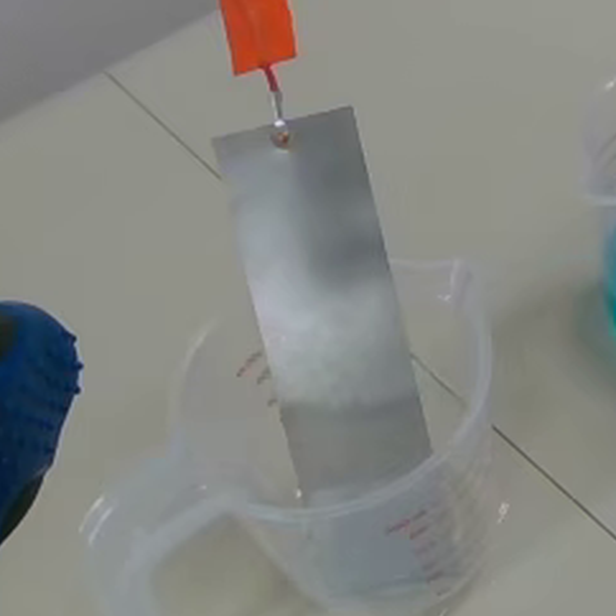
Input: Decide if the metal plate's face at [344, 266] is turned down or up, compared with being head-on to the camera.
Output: down
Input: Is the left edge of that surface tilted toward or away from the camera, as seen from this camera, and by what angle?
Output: away by 7 degrees
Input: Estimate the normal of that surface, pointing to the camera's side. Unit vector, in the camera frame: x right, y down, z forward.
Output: x=-0.15, y=0.26, z=-0.95
